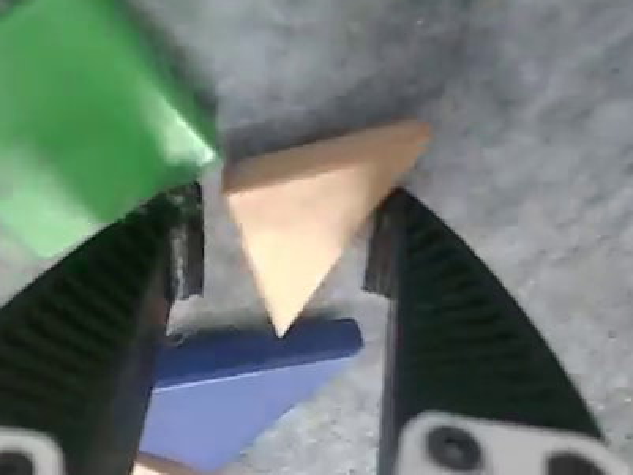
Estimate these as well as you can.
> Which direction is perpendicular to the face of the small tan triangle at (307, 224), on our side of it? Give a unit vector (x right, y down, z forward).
[0.12, 0.68, -0.72]
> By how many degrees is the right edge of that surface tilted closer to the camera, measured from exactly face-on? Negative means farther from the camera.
-8
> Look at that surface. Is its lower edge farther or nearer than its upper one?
farther
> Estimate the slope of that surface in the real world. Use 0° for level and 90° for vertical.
1°
